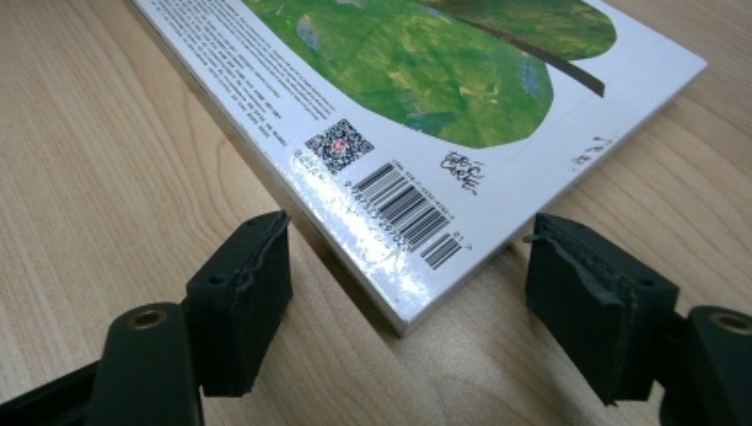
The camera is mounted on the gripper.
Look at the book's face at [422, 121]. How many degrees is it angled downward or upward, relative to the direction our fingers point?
43° up.
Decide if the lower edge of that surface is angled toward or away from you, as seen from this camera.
Toward.
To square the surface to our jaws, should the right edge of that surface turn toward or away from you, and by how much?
Turn it 1° away from me.
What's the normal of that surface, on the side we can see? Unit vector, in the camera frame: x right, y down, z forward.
x=0.00, y=-0.43, z=-0.90
